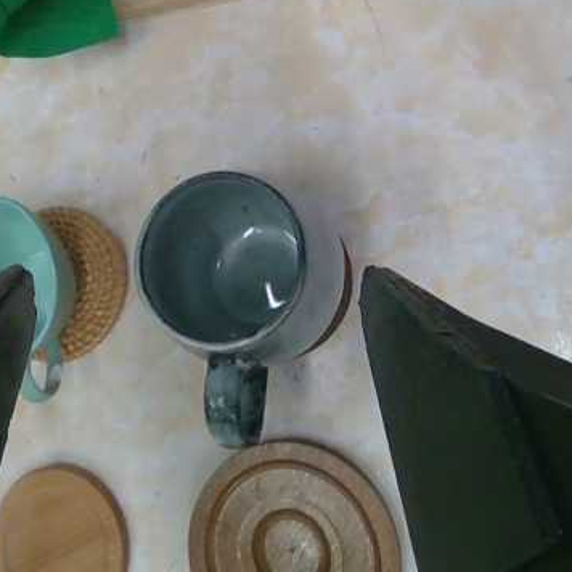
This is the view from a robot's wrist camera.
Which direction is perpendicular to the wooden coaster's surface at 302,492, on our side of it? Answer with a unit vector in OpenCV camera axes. x=-0.23, y=-0.02, z=-0.97
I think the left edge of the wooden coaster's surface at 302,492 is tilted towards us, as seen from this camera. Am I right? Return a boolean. False
